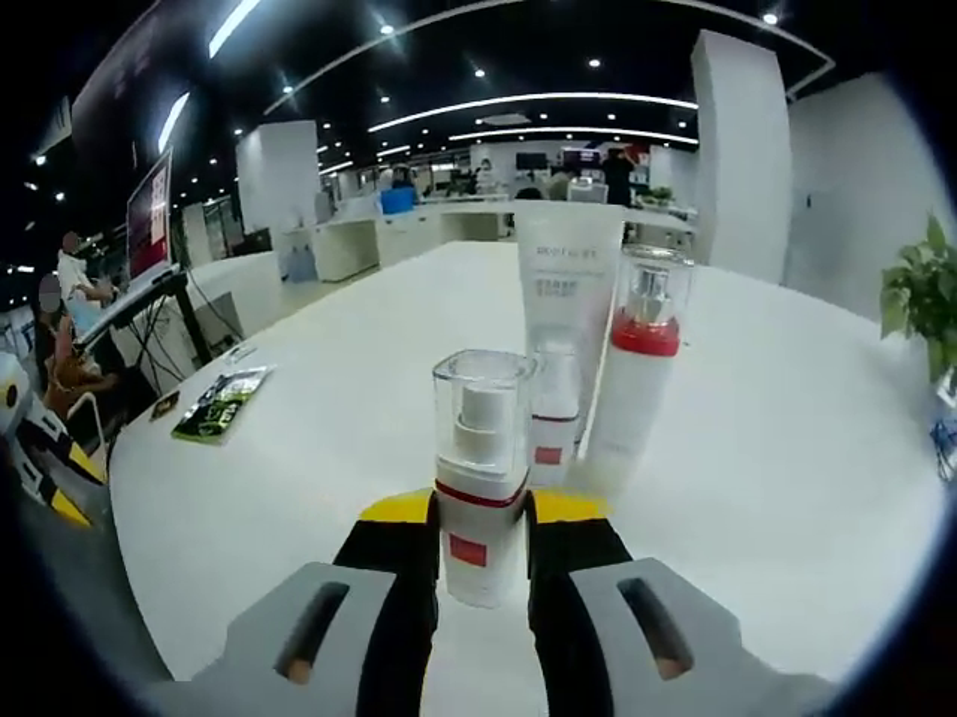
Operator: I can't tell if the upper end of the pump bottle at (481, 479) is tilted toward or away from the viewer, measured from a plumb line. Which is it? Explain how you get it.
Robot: Ends: upper (487, 350); lower (475, 607)
Axis, lower to upper (right, down, forward): [0.03, -0.95, -0.30]
Up: [-0.06, -0.85, -0.52]
Result: away from the viewer
